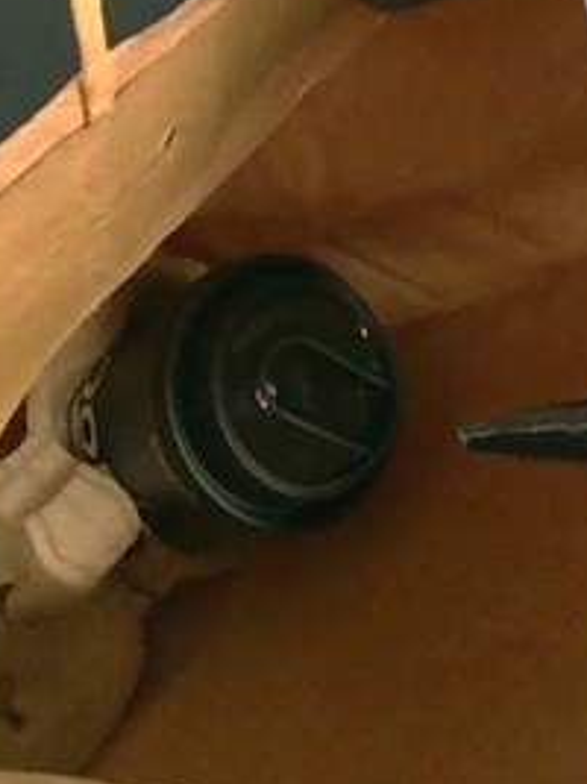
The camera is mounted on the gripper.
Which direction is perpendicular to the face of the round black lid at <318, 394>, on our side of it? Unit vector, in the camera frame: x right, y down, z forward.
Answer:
(0.37, -0.23, -0.90)
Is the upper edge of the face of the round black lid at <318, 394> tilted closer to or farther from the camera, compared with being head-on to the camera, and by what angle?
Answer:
Farther by 14°
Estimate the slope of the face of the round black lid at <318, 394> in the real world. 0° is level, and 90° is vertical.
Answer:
15°
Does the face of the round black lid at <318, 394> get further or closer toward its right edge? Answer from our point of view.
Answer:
Further
